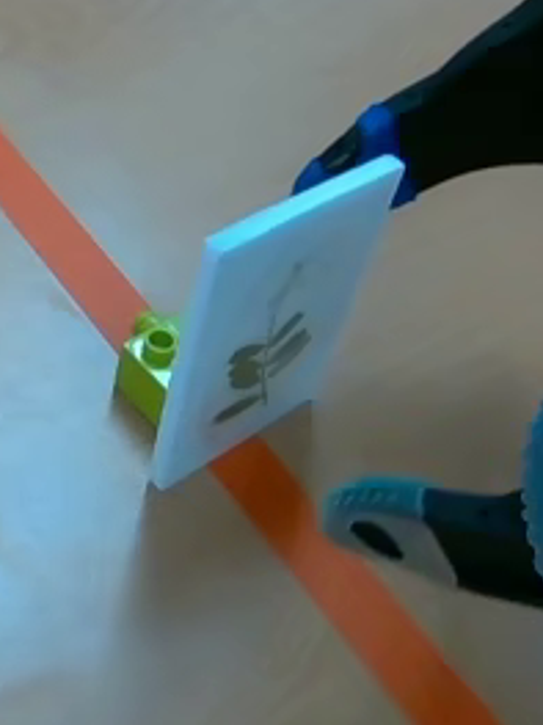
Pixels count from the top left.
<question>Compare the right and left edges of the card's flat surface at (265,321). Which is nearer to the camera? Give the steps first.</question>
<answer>Normal (right, down, forward): [0.65, 0.66, -0.39]
Result: The left edge.</answer>
